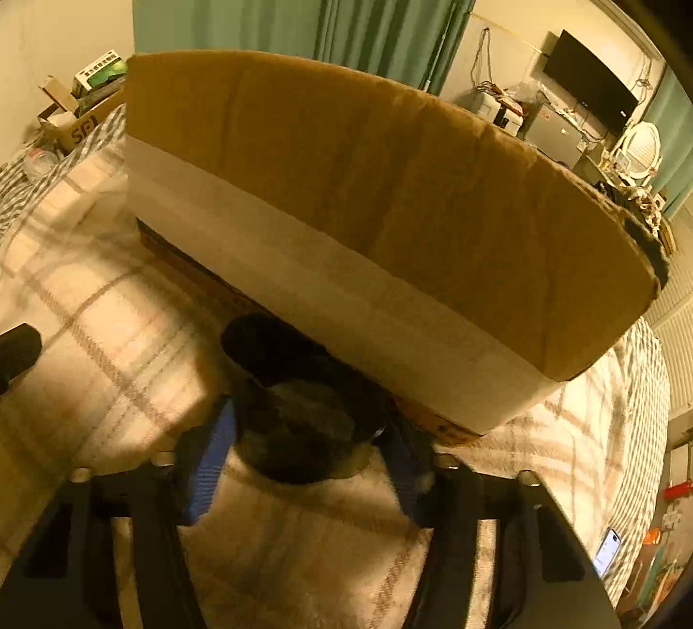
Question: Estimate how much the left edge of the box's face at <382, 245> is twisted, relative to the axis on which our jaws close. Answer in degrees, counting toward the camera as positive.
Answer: -31

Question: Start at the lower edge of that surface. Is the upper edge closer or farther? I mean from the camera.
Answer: closer

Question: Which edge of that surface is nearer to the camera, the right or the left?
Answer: the right edge

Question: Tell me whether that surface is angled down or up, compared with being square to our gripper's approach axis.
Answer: down

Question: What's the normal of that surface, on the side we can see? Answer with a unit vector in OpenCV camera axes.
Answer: [-0.42, 0.56, -0.71]

